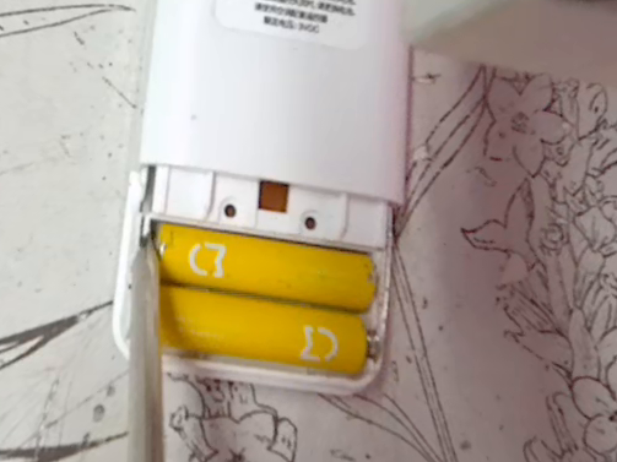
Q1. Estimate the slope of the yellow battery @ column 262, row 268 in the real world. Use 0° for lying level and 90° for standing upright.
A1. 3°

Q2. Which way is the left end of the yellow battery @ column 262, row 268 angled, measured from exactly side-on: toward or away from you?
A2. toward

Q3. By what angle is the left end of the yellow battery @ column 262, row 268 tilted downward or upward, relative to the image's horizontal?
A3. 9° up

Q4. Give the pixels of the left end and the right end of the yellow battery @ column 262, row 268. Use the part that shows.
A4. column 153, row 251 and column 376, row 286

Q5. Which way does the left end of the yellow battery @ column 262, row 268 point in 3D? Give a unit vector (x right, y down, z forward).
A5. [-0.95, -0.13, -0.30]

